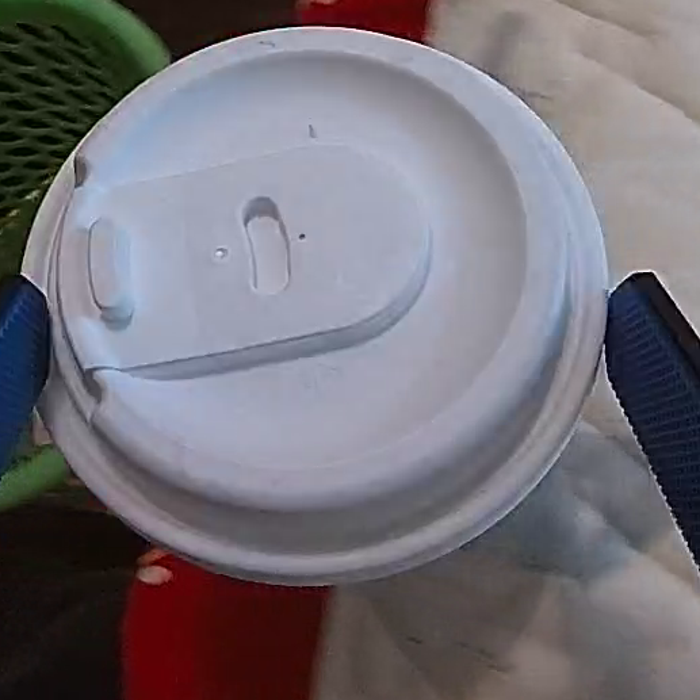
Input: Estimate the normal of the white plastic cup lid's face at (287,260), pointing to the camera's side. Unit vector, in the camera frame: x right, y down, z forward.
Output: [-0.05, -0.28, -0.96]
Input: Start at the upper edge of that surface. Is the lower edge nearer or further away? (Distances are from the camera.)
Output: nearer
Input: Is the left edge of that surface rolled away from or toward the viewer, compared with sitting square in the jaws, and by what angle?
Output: away from the viewer by 5°
